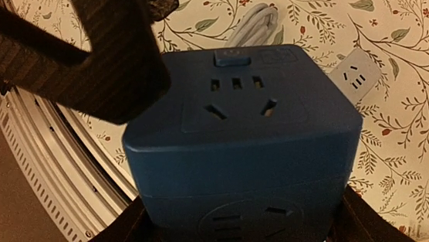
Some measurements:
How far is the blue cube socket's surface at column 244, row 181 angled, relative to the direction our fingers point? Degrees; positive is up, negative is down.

4

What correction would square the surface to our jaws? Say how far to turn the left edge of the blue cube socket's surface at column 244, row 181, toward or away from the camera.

turn it 7 deg away from the camera

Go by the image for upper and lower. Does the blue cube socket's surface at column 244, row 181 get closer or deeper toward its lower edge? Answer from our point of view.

deeper

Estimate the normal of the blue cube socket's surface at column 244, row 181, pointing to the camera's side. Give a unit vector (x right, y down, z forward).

[0.03, 0.57, -0.82]

